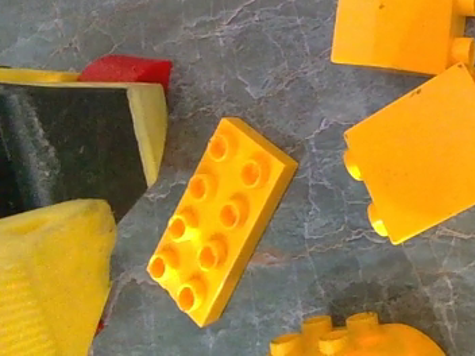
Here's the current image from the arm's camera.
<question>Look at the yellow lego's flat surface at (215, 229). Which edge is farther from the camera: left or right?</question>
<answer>Left</answer>
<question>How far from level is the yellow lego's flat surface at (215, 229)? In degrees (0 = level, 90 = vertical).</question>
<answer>2°</answer>
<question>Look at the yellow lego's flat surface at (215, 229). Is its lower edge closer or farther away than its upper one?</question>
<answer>Farther away</answer>
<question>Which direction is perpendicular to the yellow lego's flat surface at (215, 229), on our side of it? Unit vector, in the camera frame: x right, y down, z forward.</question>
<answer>[-0.61, 0.07, -0.79]</answer>
